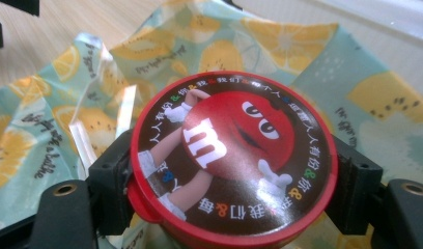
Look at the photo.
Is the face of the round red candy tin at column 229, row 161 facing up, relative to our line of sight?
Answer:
Yep.
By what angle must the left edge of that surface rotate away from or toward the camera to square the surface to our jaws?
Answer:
Turn it 1° away from the camera.
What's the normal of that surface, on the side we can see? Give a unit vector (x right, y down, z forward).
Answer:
(0.05, -0.58, -0.82)
